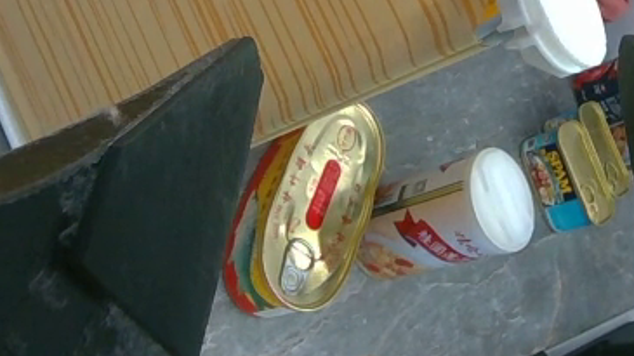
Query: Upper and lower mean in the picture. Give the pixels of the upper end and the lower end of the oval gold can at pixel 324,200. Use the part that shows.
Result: 357,104 and 288,307
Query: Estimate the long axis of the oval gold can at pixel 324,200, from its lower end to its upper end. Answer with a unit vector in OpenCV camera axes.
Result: (0.29, -0.84, 0.47)
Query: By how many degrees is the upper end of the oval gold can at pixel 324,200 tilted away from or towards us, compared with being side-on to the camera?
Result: 27° away
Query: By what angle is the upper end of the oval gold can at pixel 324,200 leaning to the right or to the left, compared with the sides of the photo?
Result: 19° right
